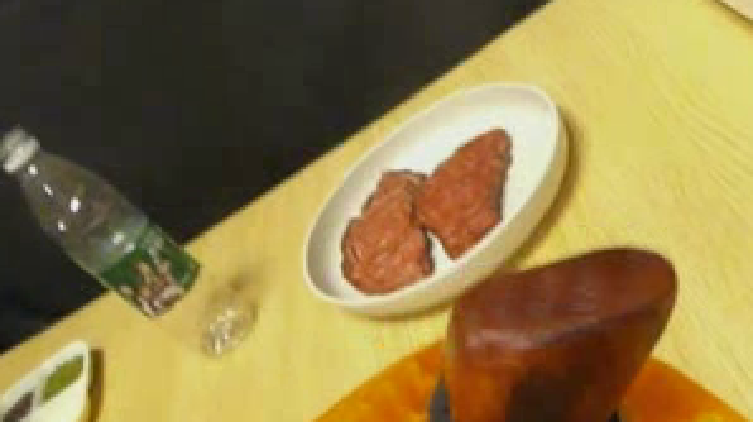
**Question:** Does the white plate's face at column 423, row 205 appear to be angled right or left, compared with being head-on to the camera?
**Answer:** left

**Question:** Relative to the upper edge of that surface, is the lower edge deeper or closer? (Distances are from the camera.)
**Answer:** closer

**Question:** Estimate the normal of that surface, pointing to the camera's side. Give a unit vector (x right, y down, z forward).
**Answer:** x=-0.64, y=-0.60, z=-0.48

